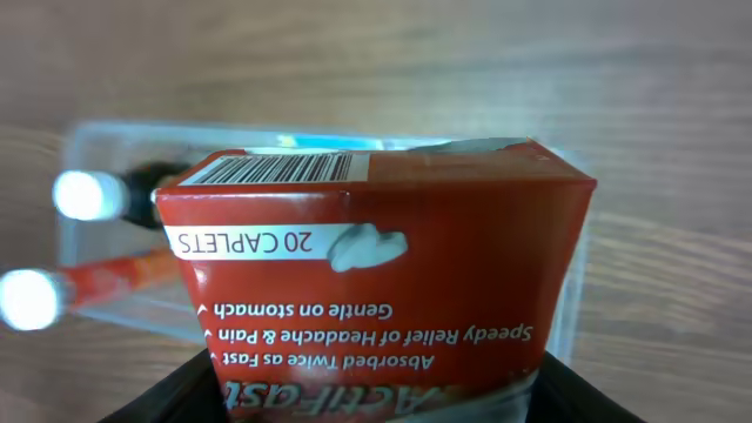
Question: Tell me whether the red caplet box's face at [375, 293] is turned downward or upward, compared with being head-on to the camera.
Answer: downward

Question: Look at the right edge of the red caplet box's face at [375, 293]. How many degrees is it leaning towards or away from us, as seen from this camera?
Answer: 1 degree towards us

